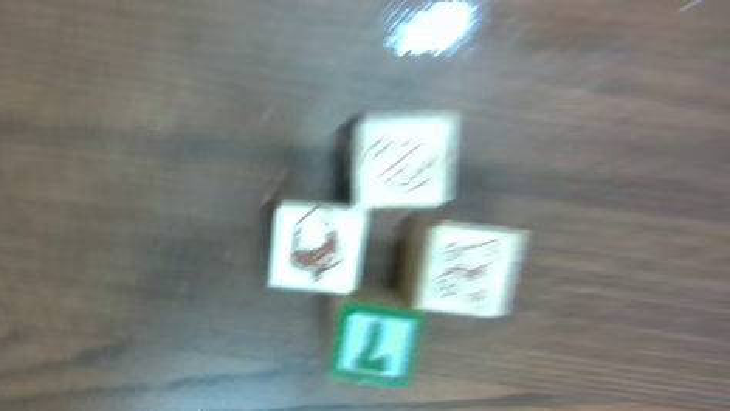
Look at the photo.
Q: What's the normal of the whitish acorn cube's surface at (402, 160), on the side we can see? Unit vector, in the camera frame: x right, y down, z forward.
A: [0.19, 0.09, -0.98]
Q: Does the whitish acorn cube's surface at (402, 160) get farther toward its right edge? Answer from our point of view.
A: yes
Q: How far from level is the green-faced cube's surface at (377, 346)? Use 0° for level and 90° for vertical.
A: 2°
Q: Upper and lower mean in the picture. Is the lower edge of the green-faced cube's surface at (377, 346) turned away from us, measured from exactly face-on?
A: yes
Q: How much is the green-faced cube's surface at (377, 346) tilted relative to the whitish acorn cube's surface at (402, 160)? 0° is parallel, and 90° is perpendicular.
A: 3°
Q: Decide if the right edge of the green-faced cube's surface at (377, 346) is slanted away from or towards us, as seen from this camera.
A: away from us
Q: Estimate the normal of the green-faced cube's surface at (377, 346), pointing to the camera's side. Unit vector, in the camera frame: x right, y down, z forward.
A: [0.16, 0.13, -0.98]
